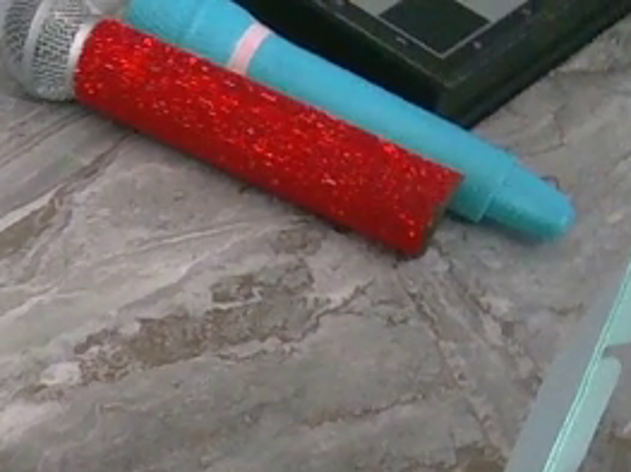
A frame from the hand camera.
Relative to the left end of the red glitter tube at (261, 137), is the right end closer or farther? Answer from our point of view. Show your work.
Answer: Ends: right (438, 222); left (80, 51)
Axis, left to right (right, down, forward): x=0.89, y=0.44, z=-0.14
Result: Closer
